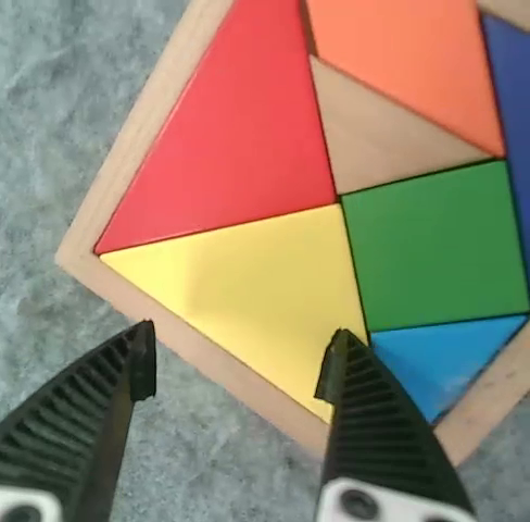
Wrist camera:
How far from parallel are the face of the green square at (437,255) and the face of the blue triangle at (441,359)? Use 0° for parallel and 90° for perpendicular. 1°
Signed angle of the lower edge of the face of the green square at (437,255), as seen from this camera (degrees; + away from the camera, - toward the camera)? 7
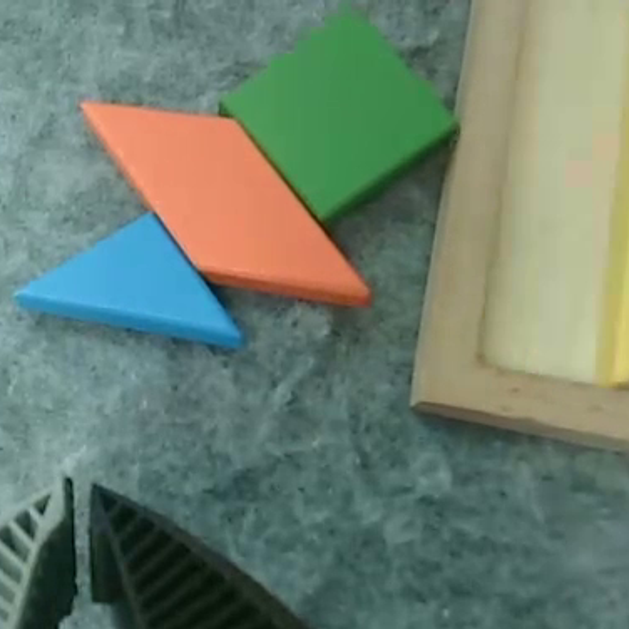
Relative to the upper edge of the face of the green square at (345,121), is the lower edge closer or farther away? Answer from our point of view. closer
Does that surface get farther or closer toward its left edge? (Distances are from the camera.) closer
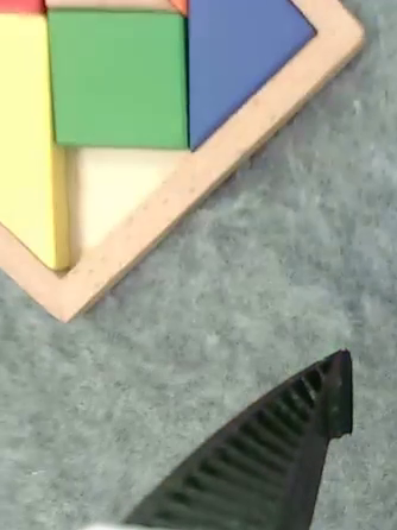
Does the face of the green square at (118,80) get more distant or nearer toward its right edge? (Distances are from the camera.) nearer
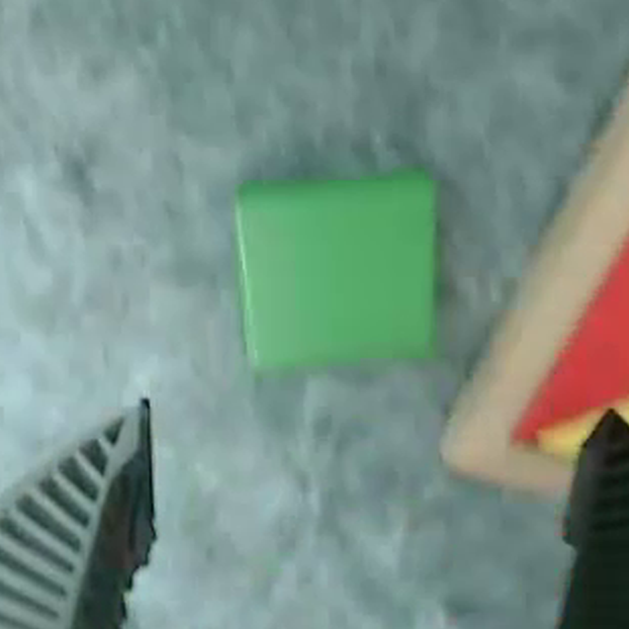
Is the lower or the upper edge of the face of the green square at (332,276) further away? lower
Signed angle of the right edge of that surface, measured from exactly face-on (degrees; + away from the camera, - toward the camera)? 7
